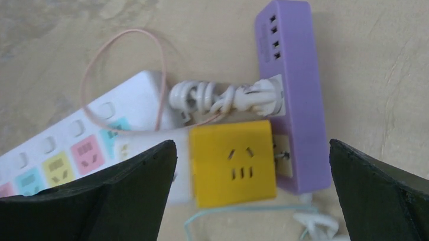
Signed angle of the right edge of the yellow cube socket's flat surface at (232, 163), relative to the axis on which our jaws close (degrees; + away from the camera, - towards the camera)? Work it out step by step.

Normal (right, down, forward): (-0.04, -0.02, -1.00)
Line between the fingertips: (0.99, 0.01, -0.15)
Result: 7

